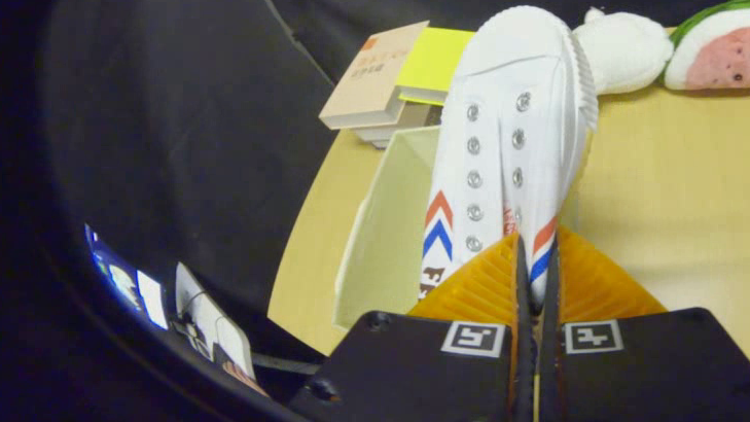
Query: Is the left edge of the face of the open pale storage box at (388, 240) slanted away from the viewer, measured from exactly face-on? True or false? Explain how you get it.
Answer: Normal (right, down, forward): x=0.70, y=0.05, z=-0.71
Result: False.
